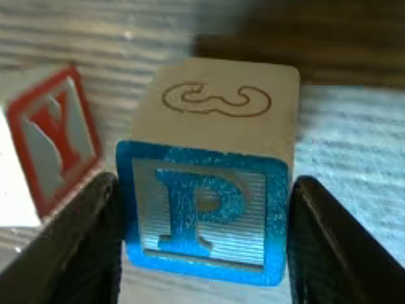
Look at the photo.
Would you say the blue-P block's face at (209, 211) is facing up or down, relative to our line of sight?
Down
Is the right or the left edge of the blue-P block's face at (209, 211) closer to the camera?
The right edge
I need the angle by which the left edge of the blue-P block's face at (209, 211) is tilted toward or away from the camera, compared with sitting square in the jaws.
10 deg away from the camera
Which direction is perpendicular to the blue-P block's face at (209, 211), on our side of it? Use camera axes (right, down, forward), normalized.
x=-0.19, y=0.54, z=-0.82
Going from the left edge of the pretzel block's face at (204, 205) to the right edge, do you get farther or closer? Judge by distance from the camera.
Closer
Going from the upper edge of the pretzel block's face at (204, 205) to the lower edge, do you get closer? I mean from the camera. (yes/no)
No
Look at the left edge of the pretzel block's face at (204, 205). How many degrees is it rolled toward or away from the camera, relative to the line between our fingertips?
10 deg away from the camera
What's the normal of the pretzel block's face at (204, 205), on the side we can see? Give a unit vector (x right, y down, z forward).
x=-0.19, y=0.54, z=-0.82
